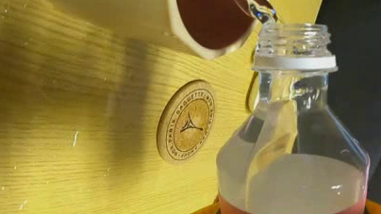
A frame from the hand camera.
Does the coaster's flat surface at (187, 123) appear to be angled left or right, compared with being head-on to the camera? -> right
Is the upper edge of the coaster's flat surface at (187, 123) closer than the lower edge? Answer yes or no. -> yes
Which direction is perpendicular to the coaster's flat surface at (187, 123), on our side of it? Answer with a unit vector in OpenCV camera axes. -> [0.75, 0.21, -0.63]
